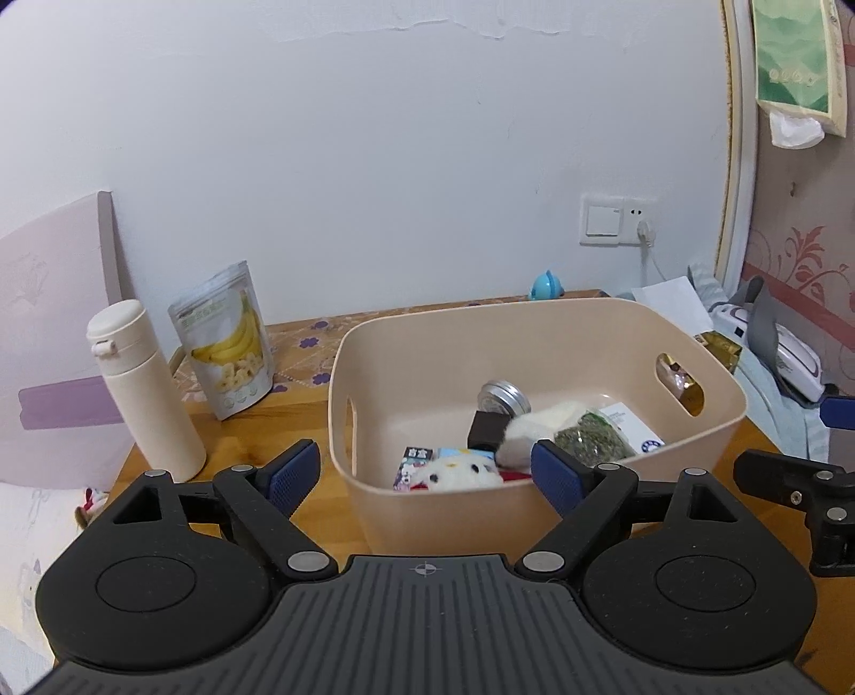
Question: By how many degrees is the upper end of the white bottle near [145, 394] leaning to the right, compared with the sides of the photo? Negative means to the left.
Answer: -24

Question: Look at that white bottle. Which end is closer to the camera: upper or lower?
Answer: the upper end

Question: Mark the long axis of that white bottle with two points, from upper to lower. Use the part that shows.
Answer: [111, 305] and [189, 479]

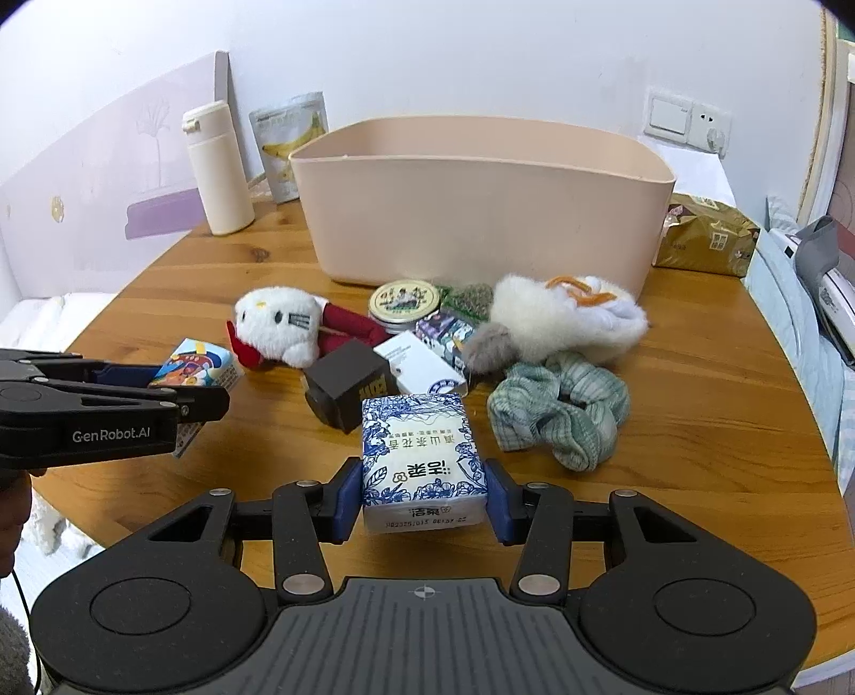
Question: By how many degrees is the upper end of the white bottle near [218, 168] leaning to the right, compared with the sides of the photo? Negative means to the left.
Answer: -13

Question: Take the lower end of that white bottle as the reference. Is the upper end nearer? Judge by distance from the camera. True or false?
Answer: true

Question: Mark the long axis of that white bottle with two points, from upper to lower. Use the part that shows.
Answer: [205, 104] and [234, 231]

